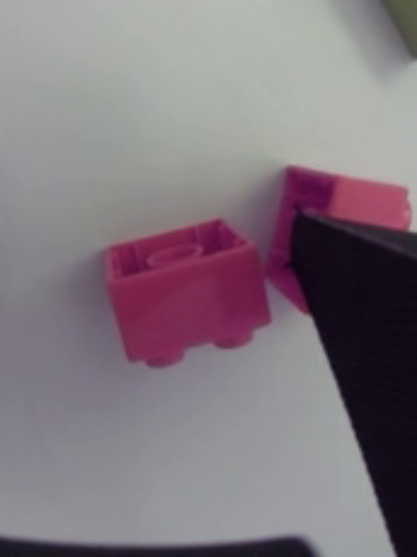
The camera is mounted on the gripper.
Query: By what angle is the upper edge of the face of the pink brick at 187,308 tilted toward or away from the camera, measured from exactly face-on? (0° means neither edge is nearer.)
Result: toward by 21°
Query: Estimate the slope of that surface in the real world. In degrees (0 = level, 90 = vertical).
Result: 1°
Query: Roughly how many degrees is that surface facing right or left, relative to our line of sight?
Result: right by 10°
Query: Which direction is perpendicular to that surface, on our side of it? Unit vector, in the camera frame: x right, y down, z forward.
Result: x=0.20, y=0.30, z=-0.93
